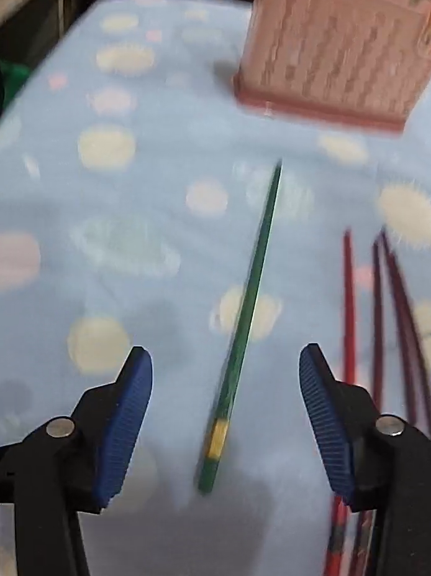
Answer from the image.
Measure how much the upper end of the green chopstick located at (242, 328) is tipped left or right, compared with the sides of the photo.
Right by 13 deg.
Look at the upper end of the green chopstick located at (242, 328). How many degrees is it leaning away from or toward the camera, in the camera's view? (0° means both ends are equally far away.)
Away by 29 deg.
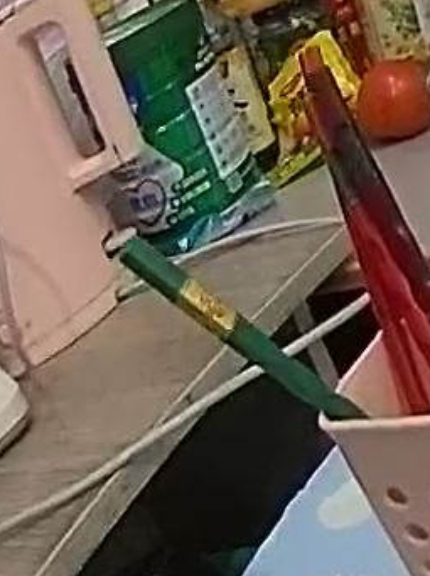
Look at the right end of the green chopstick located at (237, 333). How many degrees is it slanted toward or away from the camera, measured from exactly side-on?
Away by 15 deg.
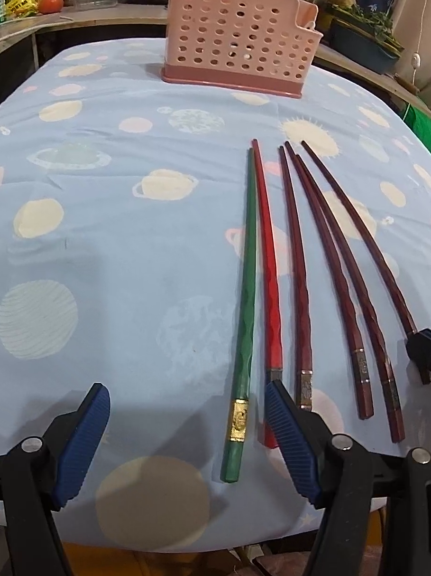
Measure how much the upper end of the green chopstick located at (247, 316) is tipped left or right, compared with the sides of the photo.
Right by 4 deg.
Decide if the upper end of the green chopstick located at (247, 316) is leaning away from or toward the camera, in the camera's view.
Away.
